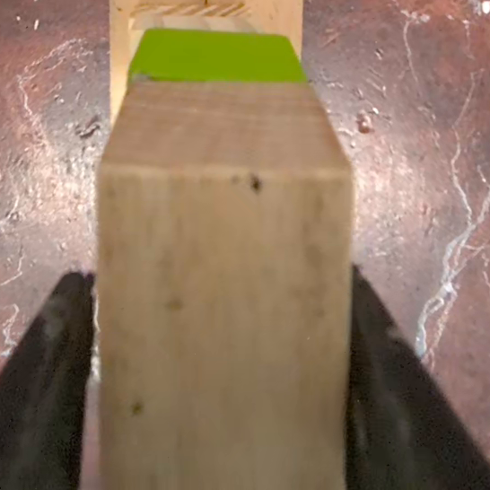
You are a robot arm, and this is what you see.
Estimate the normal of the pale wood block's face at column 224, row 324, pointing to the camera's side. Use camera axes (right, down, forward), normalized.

[0.07, 0.50, -0.86]

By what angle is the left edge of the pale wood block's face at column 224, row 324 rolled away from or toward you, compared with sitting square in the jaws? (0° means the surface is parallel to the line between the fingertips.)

0°

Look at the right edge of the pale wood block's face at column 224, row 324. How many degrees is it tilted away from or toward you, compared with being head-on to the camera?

away from me by 3°

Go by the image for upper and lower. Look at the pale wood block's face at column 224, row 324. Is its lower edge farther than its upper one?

yes

